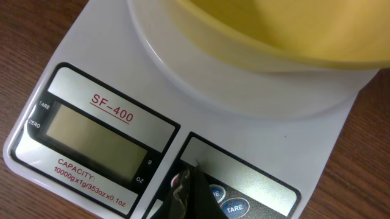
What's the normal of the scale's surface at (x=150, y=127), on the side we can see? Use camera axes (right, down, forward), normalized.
(0.03, 0.02, -1.00)
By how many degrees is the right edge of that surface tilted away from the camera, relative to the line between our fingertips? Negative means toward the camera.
2
